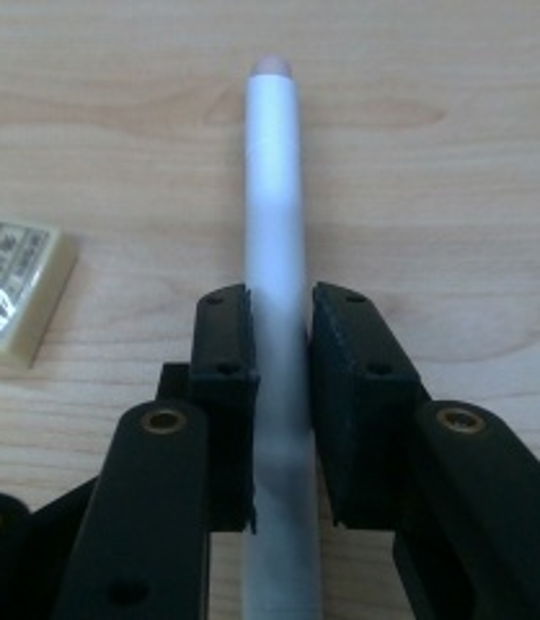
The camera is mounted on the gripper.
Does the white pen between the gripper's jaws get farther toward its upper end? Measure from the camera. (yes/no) Yes
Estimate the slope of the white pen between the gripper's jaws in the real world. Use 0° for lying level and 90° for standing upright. 2°
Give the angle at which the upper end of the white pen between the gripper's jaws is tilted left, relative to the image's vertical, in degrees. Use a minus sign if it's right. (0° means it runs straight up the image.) 2
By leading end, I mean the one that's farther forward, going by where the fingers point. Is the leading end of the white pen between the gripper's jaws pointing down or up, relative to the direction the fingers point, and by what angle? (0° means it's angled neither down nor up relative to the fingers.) Up by 48°
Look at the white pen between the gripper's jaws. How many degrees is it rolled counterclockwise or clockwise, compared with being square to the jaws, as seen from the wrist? 0°
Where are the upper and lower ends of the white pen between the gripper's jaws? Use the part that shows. <269, 58> and <289, 619>
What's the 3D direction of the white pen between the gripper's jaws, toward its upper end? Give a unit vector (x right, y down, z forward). x=-0.03, y=-0.91, z=0.40
